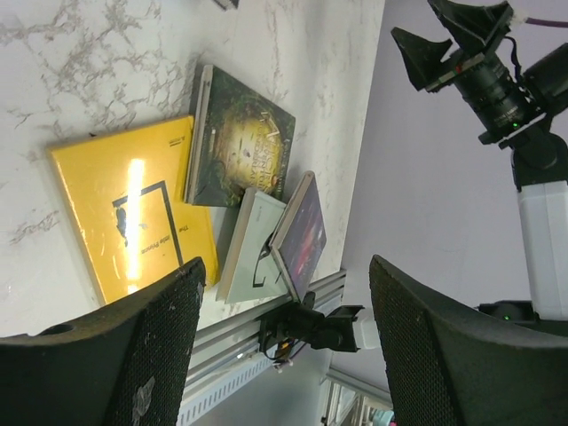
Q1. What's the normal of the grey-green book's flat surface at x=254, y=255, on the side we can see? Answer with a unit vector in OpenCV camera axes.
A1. [0.89, 0.22, -0.40]

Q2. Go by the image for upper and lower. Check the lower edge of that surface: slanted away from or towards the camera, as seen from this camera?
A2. away

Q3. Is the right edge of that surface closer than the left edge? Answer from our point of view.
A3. no

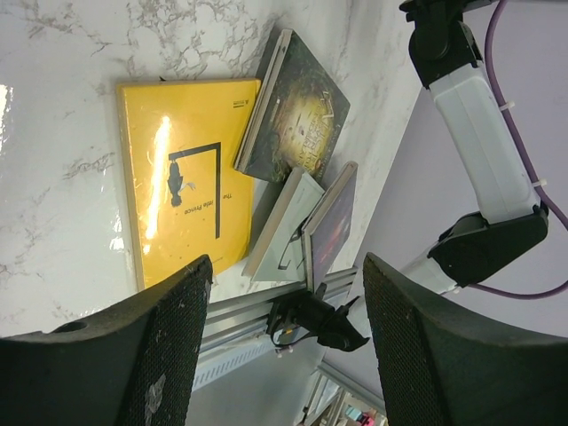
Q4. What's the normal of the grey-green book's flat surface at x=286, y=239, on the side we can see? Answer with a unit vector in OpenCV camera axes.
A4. [0.83, 0.40, -0.40]

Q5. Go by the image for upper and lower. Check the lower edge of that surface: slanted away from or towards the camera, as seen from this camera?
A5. away

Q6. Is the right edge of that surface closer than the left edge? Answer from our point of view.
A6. no

